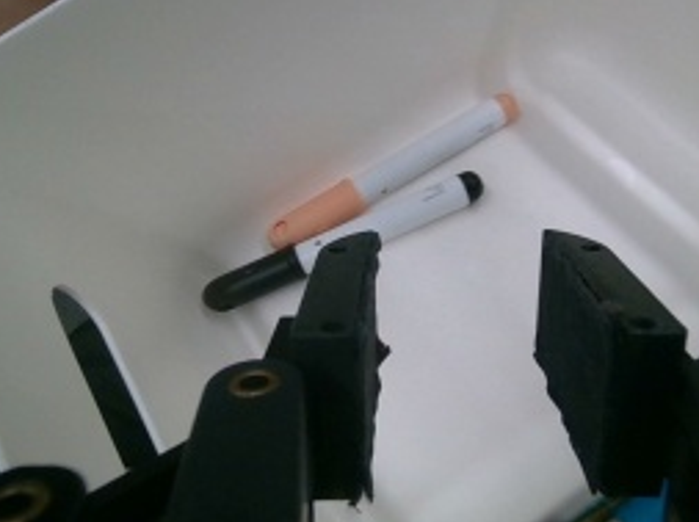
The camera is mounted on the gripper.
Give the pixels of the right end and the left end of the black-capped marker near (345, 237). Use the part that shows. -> (480, 180) and (203, 298)
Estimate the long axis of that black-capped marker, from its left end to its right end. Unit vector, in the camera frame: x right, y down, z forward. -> x=0.92, y=-0.40, z=0.02
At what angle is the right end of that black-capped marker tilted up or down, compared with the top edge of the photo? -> up by 23°
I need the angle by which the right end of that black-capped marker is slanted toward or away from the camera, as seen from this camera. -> away from the camera by 2°
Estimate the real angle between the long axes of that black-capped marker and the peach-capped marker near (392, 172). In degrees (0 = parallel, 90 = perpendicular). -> 8°
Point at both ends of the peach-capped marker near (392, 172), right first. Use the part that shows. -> (516, 102) and (270, 241)
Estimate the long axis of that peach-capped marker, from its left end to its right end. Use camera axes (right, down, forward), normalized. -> x=0.86, y=-0.51, z=0.06
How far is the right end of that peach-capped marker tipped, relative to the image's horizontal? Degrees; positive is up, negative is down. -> 30
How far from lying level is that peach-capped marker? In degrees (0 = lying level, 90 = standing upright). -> 3°
